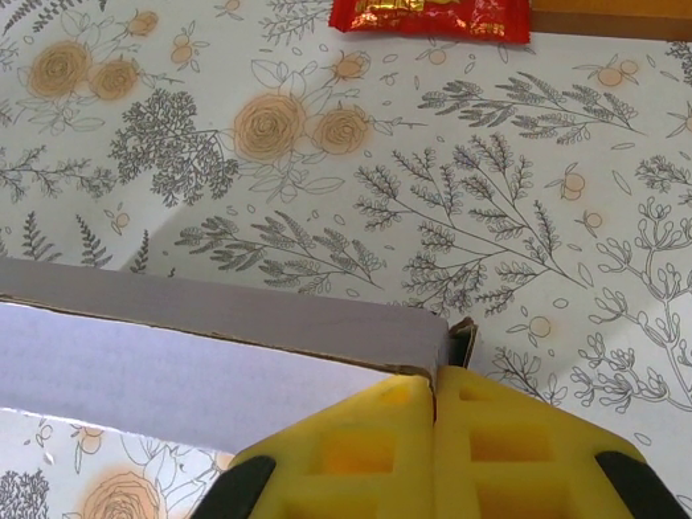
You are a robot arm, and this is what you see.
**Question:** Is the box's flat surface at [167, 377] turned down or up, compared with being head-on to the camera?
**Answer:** Down

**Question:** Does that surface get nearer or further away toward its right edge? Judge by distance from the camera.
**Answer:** Nearer

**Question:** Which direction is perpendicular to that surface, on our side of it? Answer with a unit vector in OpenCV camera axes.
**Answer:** [-0.32, 0.28, -0.90]

